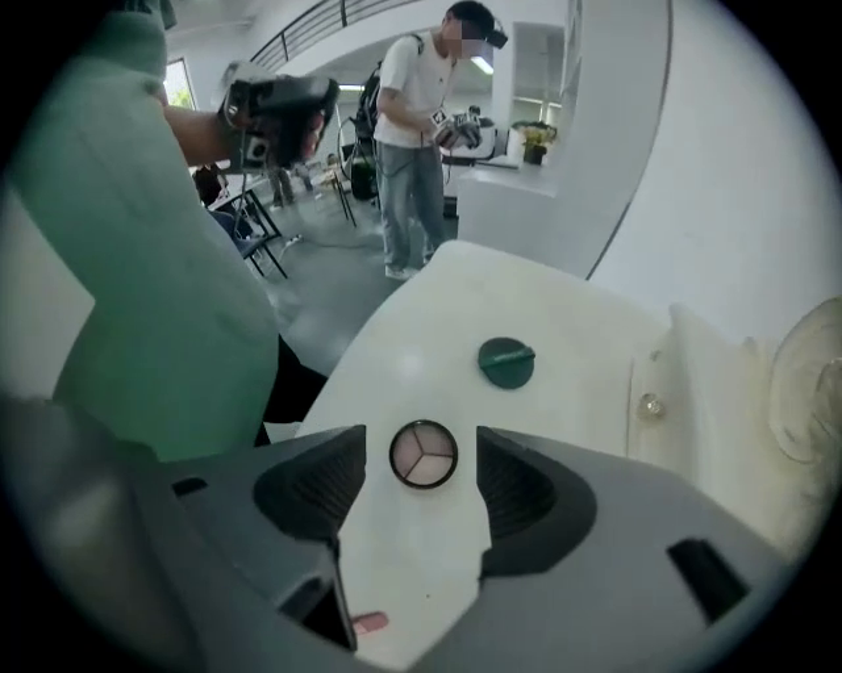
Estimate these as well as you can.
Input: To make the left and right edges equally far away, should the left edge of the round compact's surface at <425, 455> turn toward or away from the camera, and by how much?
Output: turn it toward the camera by 2 deg
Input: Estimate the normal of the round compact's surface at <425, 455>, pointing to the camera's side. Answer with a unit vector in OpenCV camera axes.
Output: x=-0.06, y=-0.54, z=-0.84
